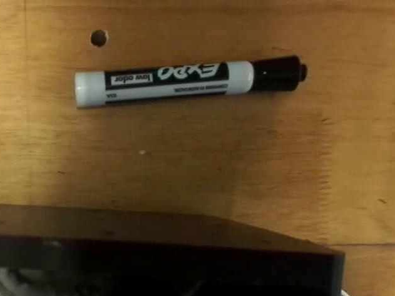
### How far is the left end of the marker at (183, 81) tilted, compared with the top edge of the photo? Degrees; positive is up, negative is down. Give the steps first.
Ends: left (75, 90); right (306, 71)
Result: -5

